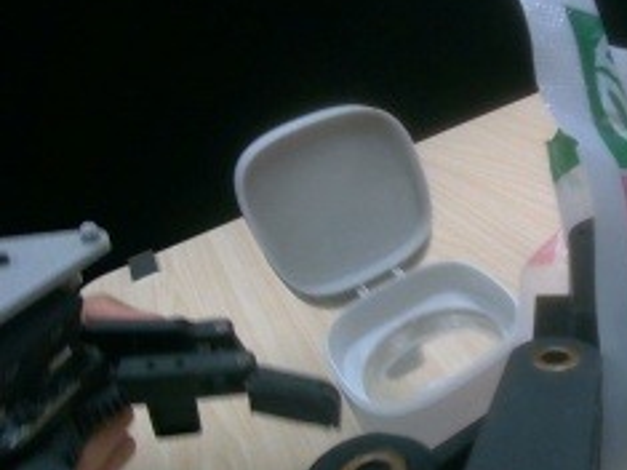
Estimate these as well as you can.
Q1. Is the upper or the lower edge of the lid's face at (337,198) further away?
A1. Lower.

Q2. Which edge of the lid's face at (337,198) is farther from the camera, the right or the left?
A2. Right.

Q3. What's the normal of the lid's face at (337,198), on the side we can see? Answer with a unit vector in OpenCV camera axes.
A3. (0.31, 0.33, -0.89)

